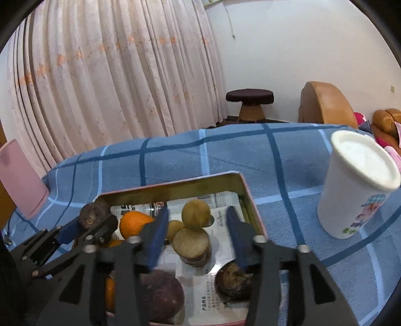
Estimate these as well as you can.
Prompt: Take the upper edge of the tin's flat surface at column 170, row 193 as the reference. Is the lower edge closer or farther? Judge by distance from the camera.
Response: farther

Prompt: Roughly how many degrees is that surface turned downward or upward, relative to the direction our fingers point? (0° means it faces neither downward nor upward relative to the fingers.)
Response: 26 degrees downward

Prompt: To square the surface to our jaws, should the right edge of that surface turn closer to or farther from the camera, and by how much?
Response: turn it 3 degrees closer to the camera

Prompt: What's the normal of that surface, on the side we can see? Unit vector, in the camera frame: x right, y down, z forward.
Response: (0.08, 0.61, -0.79)

